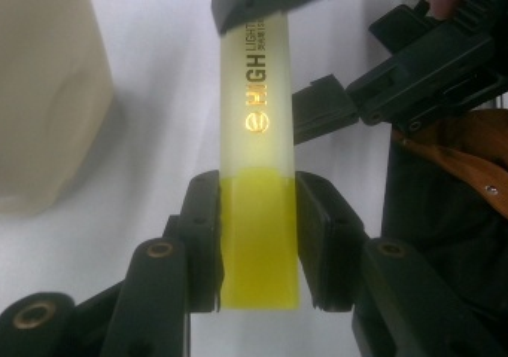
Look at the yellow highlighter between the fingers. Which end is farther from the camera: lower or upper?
Upper.
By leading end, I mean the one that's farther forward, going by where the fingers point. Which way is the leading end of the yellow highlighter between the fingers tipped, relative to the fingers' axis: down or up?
Up.
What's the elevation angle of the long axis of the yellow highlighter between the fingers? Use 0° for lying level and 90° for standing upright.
5 degrees.
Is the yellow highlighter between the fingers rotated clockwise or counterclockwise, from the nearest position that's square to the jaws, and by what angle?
Counterclockwise by 1 degree.
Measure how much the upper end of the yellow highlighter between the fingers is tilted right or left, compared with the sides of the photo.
Left by 2 degrees.
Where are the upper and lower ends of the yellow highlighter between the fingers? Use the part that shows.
(x=251, y=16) and (x=262, y=308)
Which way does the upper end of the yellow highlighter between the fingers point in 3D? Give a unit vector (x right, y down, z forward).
(-0.03, -0.98, 0.19)
